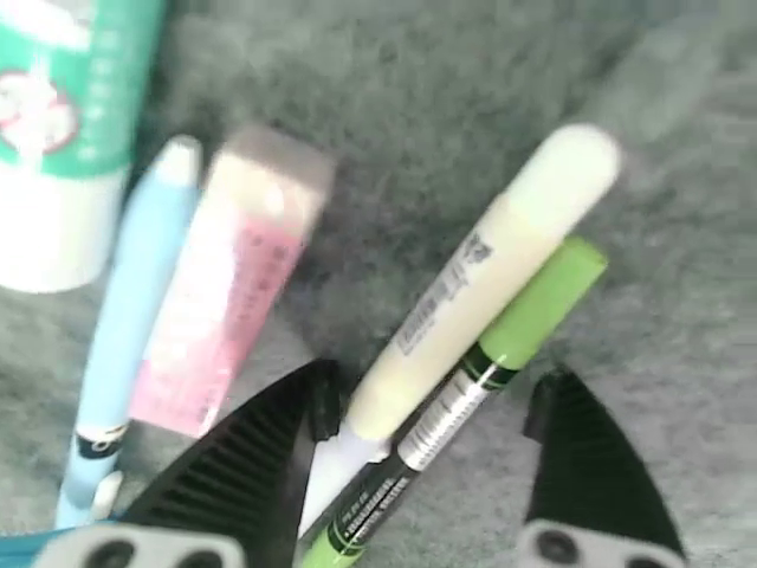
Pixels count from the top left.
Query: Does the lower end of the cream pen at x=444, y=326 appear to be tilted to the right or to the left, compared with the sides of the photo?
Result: Left.
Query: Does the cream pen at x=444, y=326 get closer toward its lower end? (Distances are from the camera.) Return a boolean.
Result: False
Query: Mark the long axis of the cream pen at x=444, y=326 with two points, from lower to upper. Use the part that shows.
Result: x=290, y=524 and x=598, y=128
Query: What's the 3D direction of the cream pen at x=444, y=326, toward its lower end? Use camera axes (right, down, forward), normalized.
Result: [-0.45, 0.71, 0.54]
